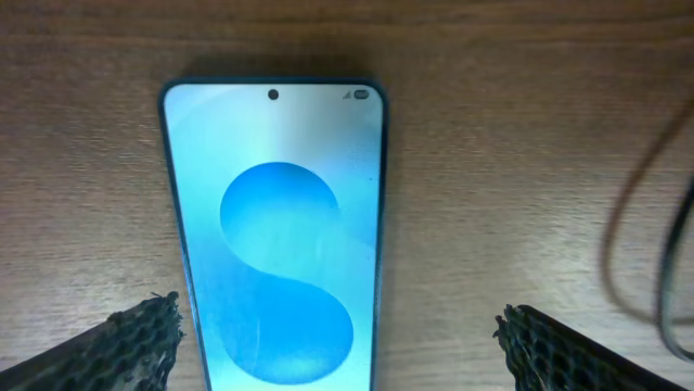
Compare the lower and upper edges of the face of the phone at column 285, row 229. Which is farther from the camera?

Lower

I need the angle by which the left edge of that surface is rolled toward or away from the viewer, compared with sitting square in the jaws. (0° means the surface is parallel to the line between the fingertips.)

Toward by 2 degrees

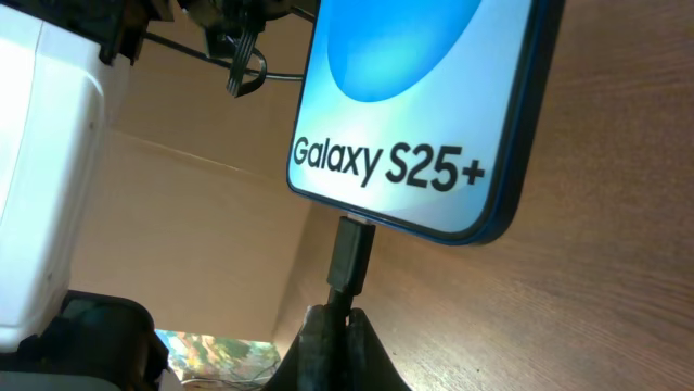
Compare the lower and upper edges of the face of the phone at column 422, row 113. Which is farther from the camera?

Upper

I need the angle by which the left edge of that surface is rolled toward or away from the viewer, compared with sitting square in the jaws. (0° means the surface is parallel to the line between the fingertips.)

Away by 47 degrees

